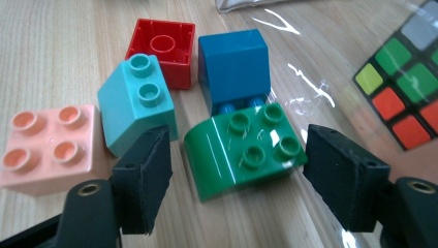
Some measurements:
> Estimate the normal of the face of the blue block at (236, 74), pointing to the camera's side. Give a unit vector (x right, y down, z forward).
[0.22, 0.27, -0.94]
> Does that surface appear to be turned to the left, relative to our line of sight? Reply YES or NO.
NO
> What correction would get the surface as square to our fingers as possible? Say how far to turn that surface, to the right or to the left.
Turn it 13° left
